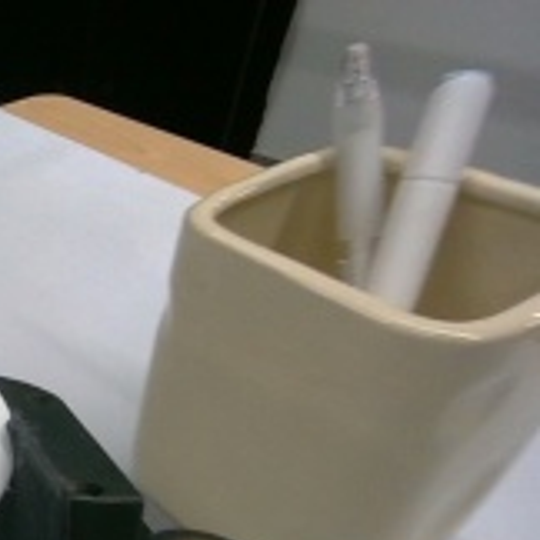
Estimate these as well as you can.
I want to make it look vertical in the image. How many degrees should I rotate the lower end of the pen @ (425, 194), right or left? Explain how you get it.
Ends: lower (385, 303); upper (471, 71)
Result: Turn it 20 degrees right.
